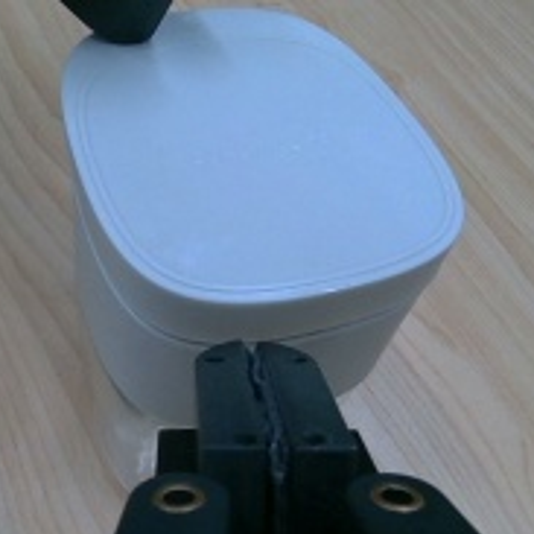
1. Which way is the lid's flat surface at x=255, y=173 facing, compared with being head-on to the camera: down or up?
up
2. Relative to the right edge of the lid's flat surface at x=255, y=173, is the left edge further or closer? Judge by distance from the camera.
closer
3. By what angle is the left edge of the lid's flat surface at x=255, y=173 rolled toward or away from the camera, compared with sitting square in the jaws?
5 deg toward the camera
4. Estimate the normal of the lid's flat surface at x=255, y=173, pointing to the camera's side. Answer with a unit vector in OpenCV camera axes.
(0.18, -0.62, -0.77)
